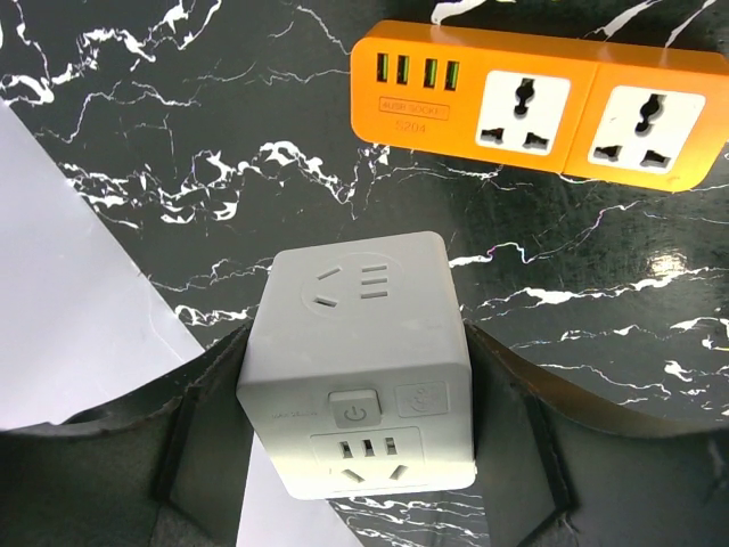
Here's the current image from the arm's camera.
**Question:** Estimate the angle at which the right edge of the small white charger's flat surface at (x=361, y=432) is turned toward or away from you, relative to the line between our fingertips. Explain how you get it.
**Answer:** Normal (right, down, forward): (-0.02, 0.52, -0.86)
Line between the fingertips: (1.00, -0.01, -0.01)
Result: 1 degree toward me

